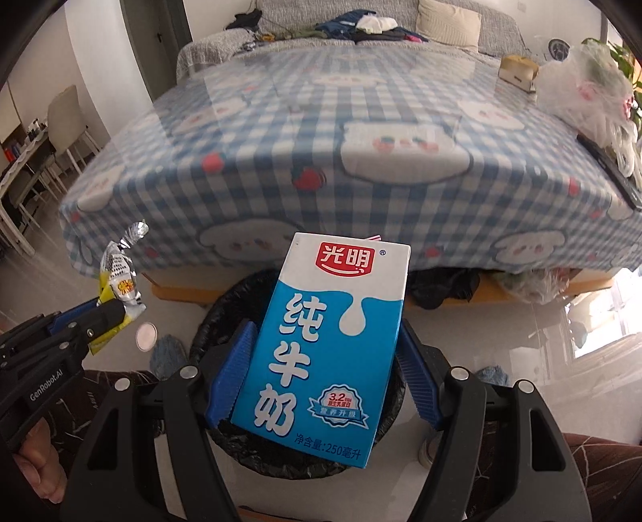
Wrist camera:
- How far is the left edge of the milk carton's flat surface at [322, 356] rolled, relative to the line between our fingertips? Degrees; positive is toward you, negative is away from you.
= -8
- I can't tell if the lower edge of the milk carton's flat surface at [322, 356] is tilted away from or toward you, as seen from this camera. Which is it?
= Toward me.
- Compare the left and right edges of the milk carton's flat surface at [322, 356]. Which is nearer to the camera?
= The right edge.
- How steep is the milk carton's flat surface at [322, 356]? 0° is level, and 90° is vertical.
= 4 degrees.
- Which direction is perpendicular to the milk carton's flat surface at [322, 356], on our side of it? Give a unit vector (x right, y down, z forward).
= x=-0.16, y=-0.53, z=-0.83
